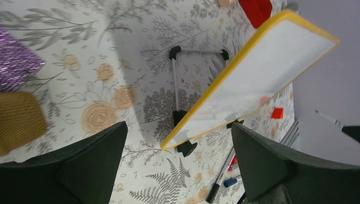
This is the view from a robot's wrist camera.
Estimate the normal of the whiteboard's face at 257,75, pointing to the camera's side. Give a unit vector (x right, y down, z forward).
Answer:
(0.51, 0.77, -0.38)
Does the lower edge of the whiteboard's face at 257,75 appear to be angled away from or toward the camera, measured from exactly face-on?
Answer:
away from the camera
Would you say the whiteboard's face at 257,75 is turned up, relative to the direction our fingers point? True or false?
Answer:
false
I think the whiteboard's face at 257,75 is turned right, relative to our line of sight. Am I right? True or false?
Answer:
true
